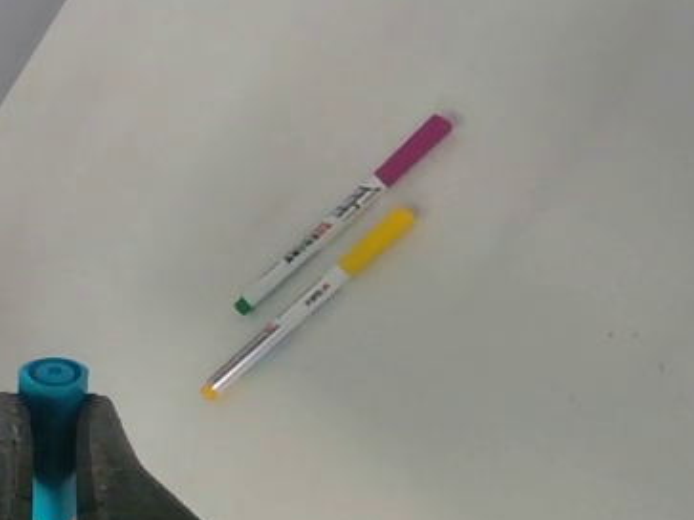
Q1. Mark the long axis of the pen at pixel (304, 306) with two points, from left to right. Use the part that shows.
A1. (204, 395) and (410, 211)

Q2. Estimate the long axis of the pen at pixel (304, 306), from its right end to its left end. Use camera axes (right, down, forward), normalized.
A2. x=-0.73, y=0.68, z=0.06

